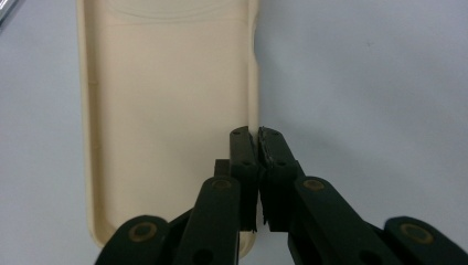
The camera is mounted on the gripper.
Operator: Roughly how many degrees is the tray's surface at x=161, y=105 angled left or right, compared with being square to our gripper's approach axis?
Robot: Left by 5 deg.
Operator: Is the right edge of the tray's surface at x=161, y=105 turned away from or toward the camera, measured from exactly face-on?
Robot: Toward the camera.
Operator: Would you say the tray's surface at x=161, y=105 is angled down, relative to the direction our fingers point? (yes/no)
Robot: No.
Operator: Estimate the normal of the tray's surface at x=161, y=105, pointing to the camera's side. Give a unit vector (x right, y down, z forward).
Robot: (-0.08, 0.08, -0.99)
